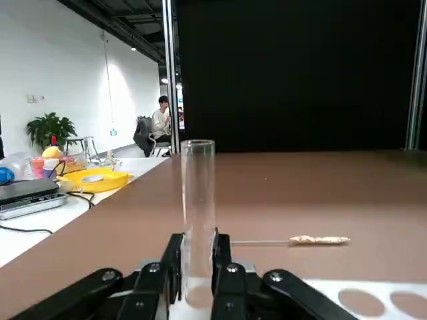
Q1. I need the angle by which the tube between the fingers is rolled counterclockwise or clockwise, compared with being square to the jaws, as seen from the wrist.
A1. CW by 2°

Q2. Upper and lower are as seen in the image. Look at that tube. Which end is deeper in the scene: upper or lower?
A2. Lower

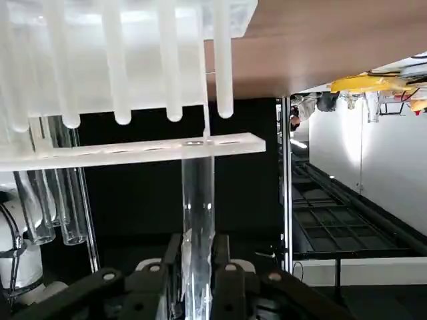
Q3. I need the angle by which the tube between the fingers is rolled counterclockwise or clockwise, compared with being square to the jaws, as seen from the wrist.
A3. CW by 1°

